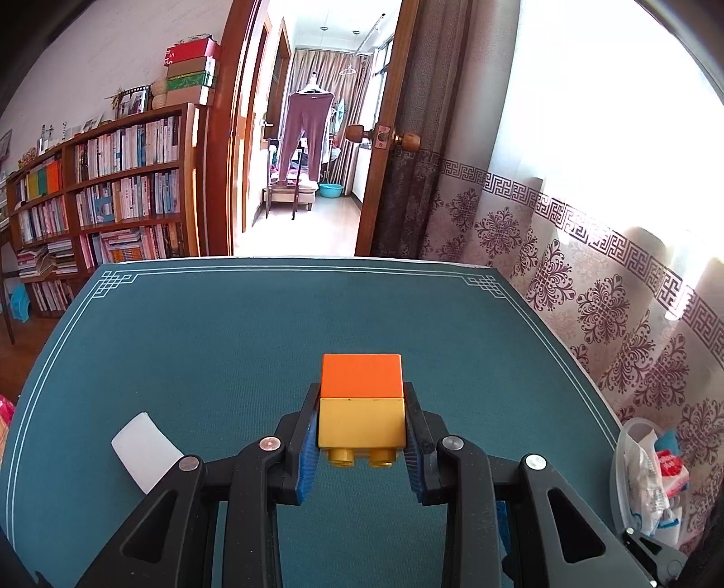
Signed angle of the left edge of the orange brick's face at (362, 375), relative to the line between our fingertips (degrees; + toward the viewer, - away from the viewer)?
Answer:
-1
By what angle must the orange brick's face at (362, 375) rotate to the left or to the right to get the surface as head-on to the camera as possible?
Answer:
0°
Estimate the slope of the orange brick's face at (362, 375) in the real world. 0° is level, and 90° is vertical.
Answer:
15°
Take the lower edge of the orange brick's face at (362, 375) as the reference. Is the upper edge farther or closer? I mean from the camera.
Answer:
farther
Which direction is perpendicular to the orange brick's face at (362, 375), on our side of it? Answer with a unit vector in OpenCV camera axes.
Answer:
[0.00, -0.70, -0.72]
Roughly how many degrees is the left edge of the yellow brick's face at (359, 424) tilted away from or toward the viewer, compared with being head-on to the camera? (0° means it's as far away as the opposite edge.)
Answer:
toward the viewer by 1°
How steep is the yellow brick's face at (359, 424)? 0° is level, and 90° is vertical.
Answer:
20°
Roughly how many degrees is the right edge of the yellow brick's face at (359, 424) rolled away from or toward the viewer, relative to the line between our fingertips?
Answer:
away from the viewer by 1°
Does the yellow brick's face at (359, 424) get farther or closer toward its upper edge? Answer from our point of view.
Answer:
farther
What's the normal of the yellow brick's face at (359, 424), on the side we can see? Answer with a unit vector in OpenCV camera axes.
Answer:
[0.02, -0.62, -0.79]
